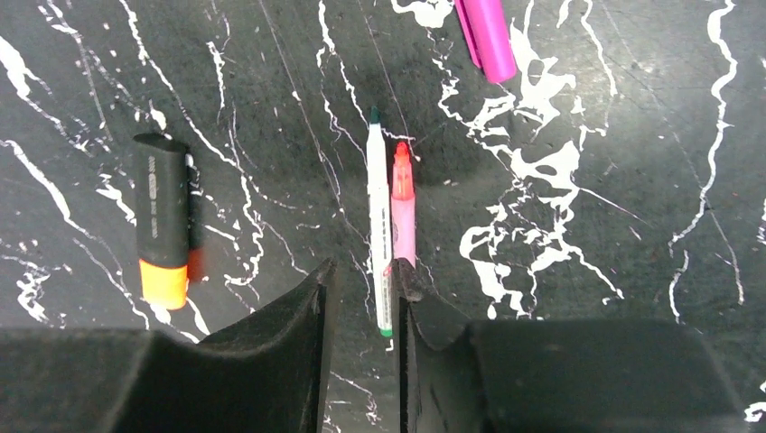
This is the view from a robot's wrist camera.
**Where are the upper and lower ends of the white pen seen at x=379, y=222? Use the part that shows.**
x=374, y=107 and x=384, y=337

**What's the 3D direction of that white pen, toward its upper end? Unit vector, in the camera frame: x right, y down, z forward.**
x=-0.03, y=-0.85, z=-0.52

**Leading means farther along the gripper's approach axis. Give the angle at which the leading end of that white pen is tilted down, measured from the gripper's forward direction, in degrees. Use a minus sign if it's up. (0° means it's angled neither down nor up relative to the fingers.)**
-72

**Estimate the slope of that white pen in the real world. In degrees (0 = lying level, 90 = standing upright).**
2 degrees.

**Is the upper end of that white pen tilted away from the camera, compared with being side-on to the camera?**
No.

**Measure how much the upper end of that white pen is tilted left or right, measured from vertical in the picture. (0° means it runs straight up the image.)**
Left by 3 degrees.

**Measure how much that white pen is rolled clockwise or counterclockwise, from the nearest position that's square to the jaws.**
Counterclockwise by 2 degrees.

